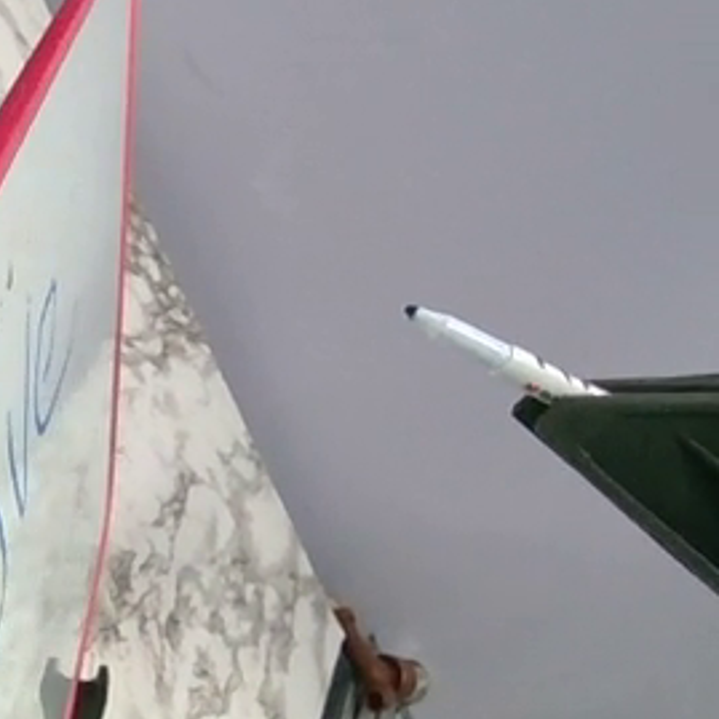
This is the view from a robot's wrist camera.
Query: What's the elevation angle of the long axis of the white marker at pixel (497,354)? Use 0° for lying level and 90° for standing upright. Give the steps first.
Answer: Ends: right (596,405); left (405,307)
Axis, left to right (right, down, forward): x=0.84, y=0.49, z=0.24
Up: x=0.91, y=-0.37, z=-0.17
Result: 33°
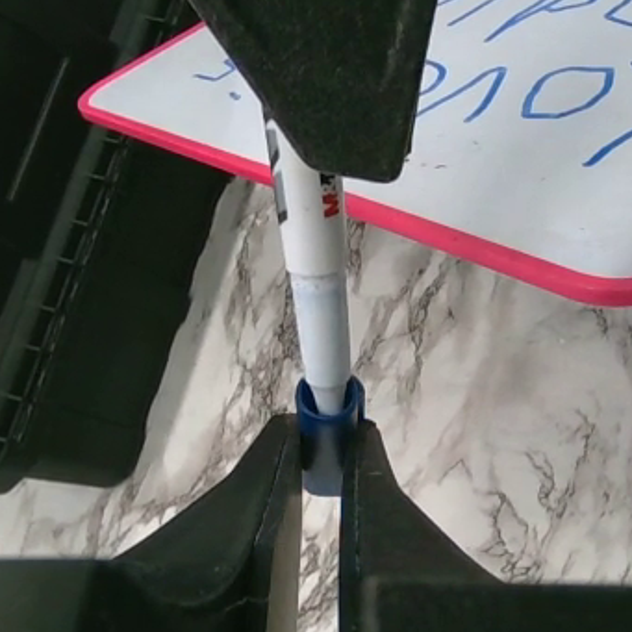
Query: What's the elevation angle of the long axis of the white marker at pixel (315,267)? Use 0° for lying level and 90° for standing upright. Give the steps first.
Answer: Ends: lower (336,413); upper (292,114)
Axis, upper to lower (right, down, forward): x=0.12, y=0.79, z=0.60
Up: x=-0.59, y=-0.34, z=-0.73
Result: 51°
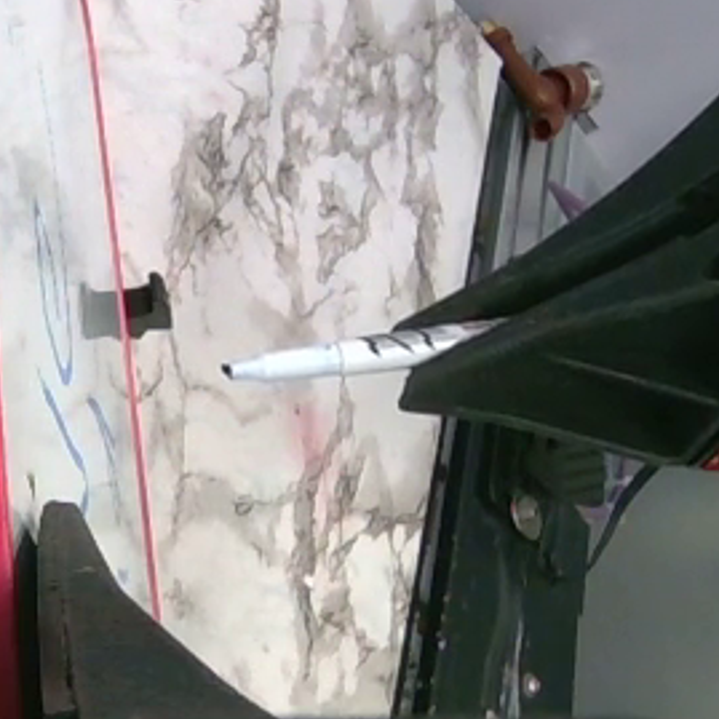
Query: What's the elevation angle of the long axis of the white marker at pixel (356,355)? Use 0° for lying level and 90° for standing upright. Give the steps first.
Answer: Ends: left (224,377); right (497,332)
Axis, right to left (right, down, forward): x=-0.95, y=0.16, z=-0.28
Up: x=0.80, y=-0.28, z=-0.53
Result: 41°
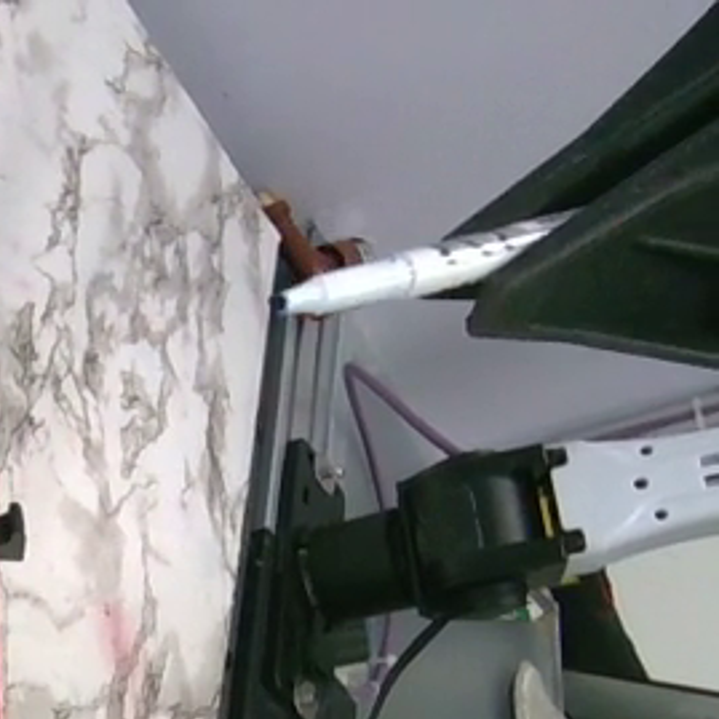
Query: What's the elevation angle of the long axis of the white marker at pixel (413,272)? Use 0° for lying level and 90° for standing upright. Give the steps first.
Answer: Ends: left (275,309); right (569,230)
Axis, right to left (right, down, forward): x=-0.79, y=0.19, z=-0.59
Up: x=0.90, y=-0.32, z=-0.29
Result: 37°
